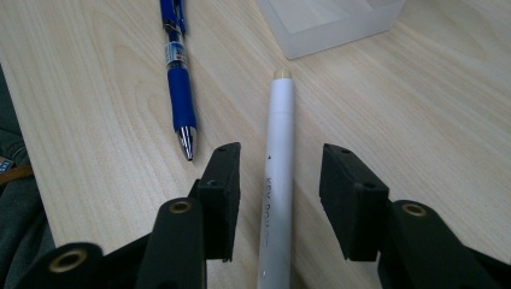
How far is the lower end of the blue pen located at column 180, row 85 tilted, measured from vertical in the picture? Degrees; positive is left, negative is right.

-6

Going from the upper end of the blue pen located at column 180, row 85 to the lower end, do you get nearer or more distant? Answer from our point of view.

nearer

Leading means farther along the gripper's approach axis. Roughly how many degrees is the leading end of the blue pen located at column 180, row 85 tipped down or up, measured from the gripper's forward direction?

46° up

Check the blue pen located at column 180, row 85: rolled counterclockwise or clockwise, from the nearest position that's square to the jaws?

counterclockwise

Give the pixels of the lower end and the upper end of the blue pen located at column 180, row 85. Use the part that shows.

column 188, row 160 and column 170, row 0

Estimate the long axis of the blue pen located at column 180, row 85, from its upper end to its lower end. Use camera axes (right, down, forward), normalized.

[0.21, 0.88, -0.42]

